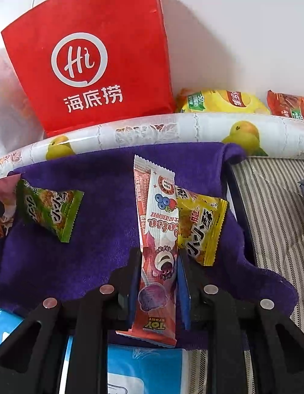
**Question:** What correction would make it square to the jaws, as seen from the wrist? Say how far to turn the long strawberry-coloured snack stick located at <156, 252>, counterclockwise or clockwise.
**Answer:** Turn it clockwise by 1°

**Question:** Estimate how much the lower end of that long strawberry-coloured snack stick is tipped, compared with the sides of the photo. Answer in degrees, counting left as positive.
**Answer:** 0

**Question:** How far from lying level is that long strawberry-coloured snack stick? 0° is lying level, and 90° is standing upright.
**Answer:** 17°

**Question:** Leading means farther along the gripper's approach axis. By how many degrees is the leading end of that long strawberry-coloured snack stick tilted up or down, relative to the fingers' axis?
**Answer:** Up by 56°

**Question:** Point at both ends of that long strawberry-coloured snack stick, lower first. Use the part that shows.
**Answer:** <156, 347> and <155, 155>

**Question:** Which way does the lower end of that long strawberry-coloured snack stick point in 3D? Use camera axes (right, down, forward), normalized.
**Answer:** [0.00, 0.93, -0.37]

